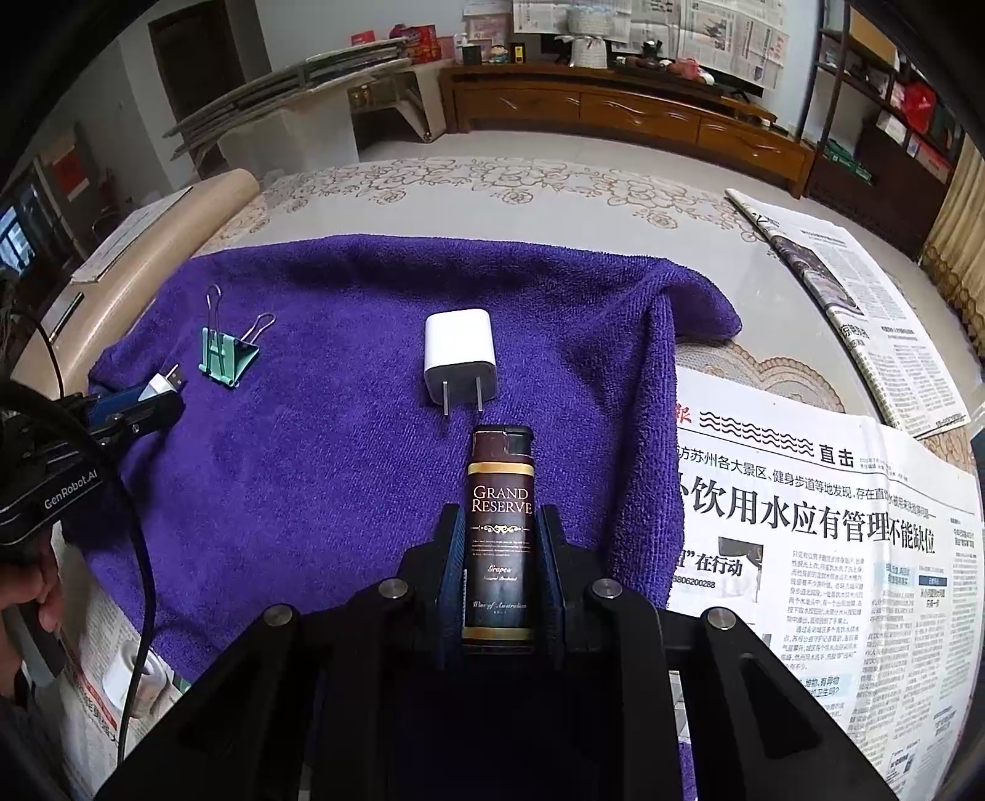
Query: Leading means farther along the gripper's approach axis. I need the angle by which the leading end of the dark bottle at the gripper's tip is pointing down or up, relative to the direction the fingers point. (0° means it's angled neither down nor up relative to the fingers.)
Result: 44° up
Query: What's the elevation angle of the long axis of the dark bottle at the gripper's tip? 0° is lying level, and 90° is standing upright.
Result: 0°
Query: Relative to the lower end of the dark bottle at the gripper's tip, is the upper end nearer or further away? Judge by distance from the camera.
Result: Further away
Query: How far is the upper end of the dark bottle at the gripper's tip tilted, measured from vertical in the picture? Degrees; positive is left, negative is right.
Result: -1
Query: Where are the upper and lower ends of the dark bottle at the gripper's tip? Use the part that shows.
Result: (500, 425) and (498, 642)
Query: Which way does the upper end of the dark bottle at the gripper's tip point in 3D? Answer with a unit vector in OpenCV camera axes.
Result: x=0.02, y=-0.83, z=0.56
